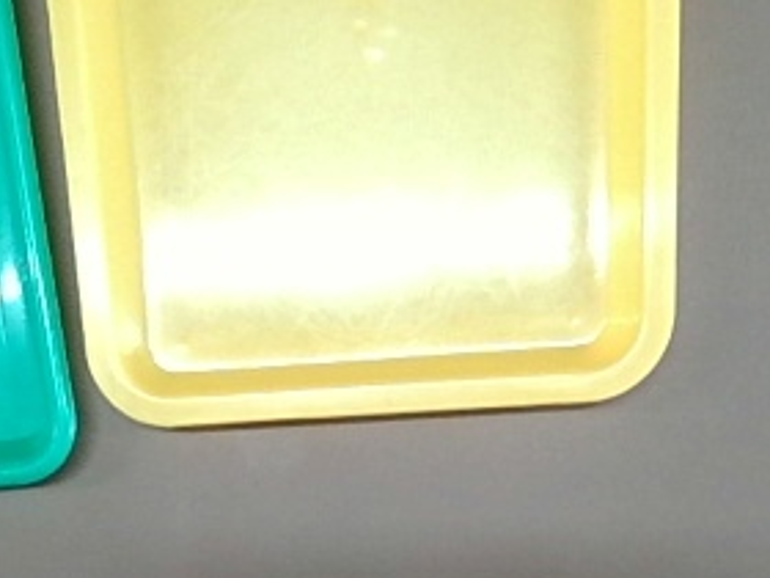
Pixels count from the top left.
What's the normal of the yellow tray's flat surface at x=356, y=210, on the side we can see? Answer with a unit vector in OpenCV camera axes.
[-0.01, -0.08, -1.00]
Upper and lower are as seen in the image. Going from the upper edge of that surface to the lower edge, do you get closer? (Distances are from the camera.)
Yes
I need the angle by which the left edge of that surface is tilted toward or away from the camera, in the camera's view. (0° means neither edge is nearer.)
Away by 2 degrees
